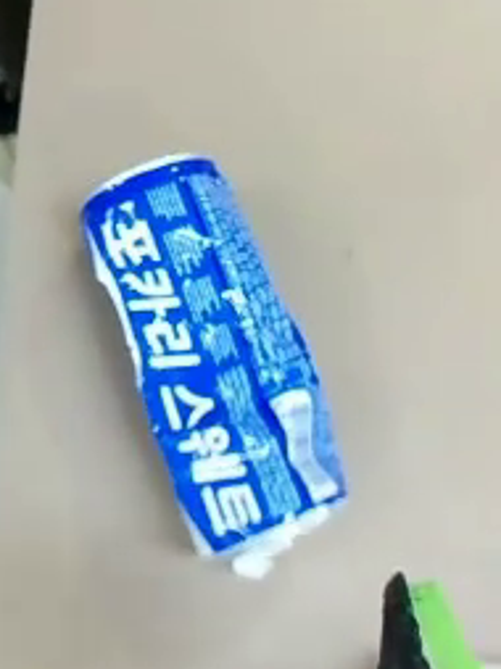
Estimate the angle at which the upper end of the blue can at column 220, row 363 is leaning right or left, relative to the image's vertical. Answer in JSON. {"direction": "left", "degrees": 20}
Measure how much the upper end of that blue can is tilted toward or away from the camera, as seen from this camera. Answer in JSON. {"direction": "away", "degrees": 3}
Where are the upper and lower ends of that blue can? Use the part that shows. column 145, row 163 and column 290, row 565
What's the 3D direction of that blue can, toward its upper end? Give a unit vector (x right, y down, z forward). [-0.34, -0.94, 0.07]
